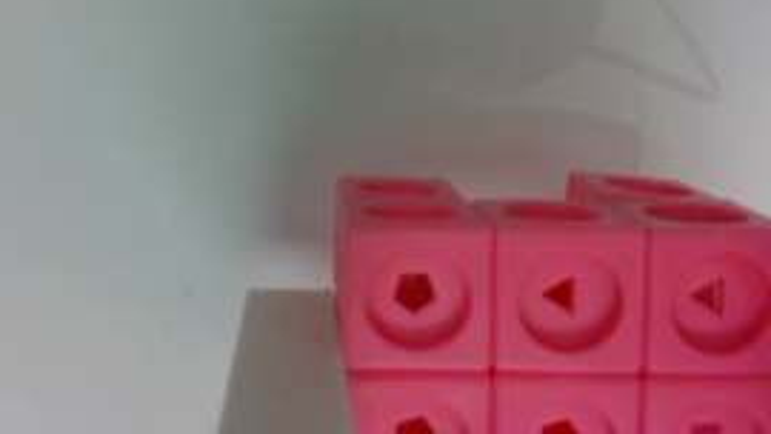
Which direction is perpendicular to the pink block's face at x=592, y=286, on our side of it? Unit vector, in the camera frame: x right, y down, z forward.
x=0.12, y=0.21, z=-0.97
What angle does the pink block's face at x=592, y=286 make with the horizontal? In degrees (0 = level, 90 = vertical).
1 degree.
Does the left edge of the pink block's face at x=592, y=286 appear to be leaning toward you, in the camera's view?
Yes.
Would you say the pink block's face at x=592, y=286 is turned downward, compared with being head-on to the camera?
Yes.
